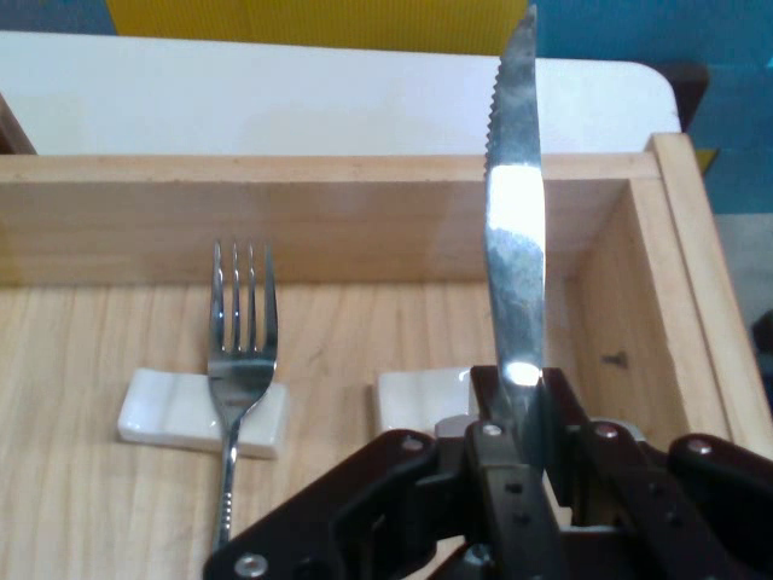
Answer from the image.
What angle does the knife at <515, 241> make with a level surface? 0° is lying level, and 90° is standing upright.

23 deg

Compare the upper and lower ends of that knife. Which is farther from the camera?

The upper end

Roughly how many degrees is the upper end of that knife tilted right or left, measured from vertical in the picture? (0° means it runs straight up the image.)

1 deg left

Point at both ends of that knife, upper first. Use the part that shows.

<513, 7> and <519, 466>

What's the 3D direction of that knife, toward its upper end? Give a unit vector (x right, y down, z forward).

x=0.02, y=-0.98, z=0.21

